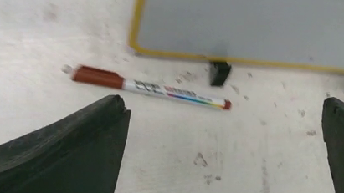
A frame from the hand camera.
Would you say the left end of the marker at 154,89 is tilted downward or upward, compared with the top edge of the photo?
up
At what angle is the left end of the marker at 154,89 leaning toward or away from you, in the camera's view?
8° toward
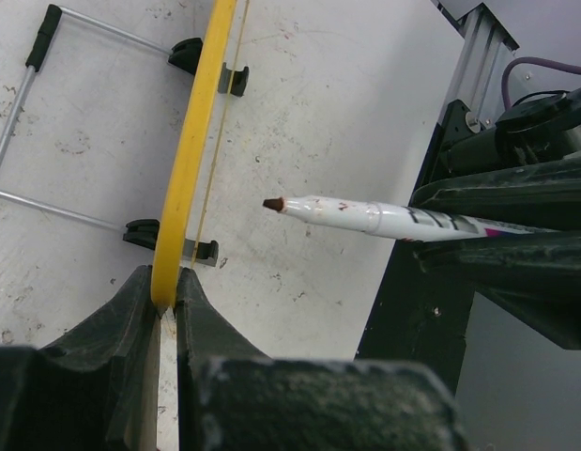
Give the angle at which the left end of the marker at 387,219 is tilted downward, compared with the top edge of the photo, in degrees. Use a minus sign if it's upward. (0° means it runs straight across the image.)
-6
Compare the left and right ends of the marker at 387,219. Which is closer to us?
left
